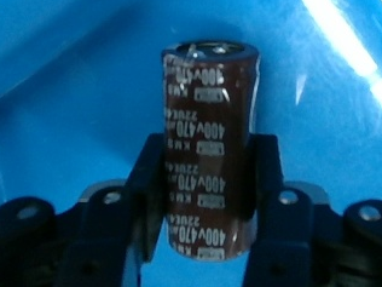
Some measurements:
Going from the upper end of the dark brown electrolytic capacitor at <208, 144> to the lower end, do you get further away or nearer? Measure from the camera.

Further away.

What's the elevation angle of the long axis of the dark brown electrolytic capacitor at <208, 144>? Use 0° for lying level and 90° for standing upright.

2 deg.

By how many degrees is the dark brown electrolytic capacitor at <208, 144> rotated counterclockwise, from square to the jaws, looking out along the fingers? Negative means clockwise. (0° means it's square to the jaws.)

-2

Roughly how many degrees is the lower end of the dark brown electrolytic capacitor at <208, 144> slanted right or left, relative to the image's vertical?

0 deg.

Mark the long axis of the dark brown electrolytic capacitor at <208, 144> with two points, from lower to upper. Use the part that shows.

<208, 261> and <207, 40>

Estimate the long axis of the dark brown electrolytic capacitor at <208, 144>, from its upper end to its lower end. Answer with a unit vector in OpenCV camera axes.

x=0.02, y=0.91, z=0.42

